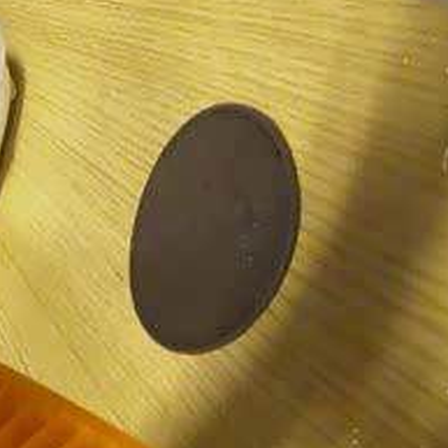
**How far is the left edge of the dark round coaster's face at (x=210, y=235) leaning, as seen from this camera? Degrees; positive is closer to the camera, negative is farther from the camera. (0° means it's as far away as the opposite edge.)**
-52

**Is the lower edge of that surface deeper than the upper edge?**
no

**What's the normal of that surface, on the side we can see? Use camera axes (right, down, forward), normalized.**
[-0.78, -0.13, -0.62]

